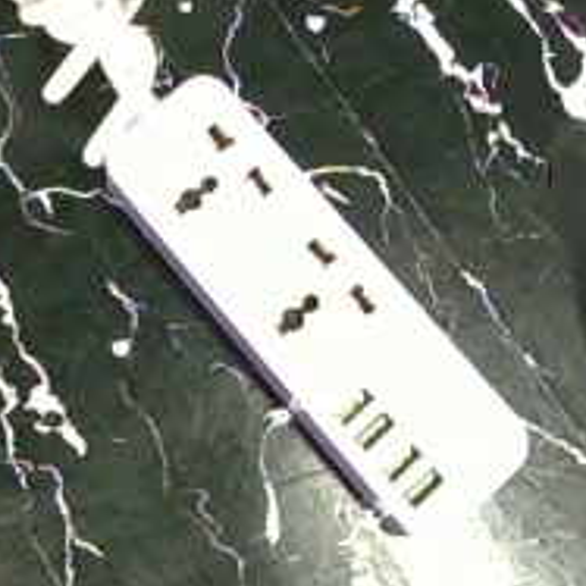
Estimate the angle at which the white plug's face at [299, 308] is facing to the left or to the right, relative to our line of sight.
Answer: 5° to the right
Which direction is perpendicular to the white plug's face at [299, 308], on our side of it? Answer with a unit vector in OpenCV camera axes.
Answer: (0.09, -0.07, -0.99)
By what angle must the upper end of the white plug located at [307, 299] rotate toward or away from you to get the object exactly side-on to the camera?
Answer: Turn it 1° away from me
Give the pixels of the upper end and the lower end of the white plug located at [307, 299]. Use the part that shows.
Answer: [147, 110] and [480, 504]
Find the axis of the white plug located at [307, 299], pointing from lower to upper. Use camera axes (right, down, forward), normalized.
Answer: (-0.65, -0.76, 0.00)
